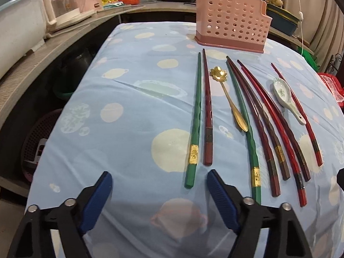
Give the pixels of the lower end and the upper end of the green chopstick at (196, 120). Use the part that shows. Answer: (188, 188) and (198, 52)
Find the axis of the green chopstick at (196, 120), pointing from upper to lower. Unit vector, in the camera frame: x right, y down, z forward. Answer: x=-0.16, y=0.80, z=-0.58
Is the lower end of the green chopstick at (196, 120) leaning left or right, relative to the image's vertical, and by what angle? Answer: left by 4°
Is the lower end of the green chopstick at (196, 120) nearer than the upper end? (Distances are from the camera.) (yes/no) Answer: yes
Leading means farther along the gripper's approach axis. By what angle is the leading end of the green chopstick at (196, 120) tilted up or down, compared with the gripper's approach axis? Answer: up by 41°
